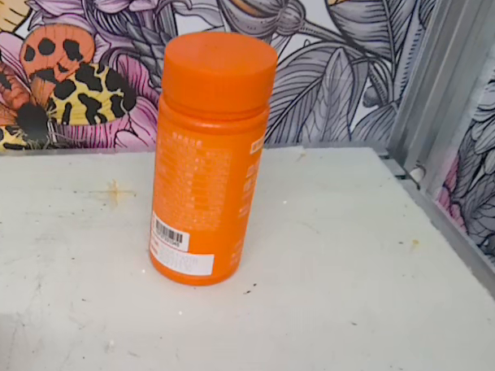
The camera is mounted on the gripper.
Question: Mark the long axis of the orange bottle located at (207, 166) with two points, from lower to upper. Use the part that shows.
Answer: (195, 286) and (220, 32)

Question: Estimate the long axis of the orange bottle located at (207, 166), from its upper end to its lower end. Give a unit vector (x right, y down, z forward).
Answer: [-0.12, 0.89, 0.45]

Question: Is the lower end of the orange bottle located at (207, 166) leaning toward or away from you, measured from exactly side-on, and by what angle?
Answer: away from me by 26 degrees

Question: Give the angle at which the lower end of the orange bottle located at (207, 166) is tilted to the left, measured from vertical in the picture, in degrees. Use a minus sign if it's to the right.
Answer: 5

